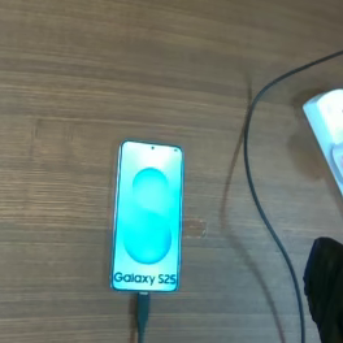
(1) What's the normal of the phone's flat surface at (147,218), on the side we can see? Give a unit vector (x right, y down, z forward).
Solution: x=0.38, y=-0.09, z=-0.92
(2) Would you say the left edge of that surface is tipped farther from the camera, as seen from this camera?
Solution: Nope
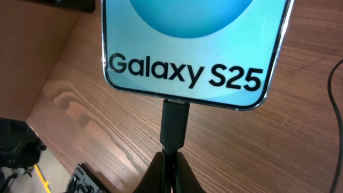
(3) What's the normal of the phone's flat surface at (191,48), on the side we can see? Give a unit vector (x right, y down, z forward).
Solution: x=-0.16, y=0.26, z=-0.95
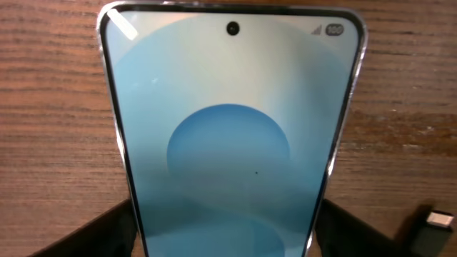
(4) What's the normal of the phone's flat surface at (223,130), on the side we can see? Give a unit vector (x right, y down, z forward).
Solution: x=0.02, y=0.41, z=-0.91
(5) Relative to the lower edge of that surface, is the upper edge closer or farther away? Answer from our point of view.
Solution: Closer
